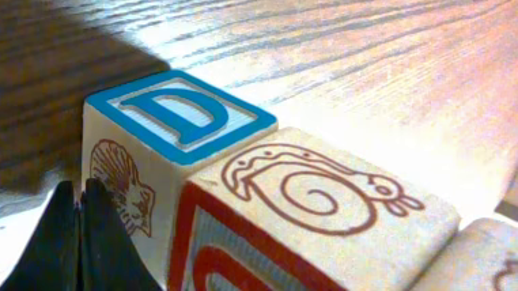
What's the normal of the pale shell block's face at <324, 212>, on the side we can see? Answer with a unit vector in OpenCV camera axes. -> [0.19, -0.83, -0.53]
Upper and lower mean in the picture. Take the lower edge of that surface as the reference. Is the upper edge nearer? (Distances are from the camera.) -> no
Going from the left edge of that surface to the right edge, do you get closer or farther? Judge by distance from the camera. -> farther
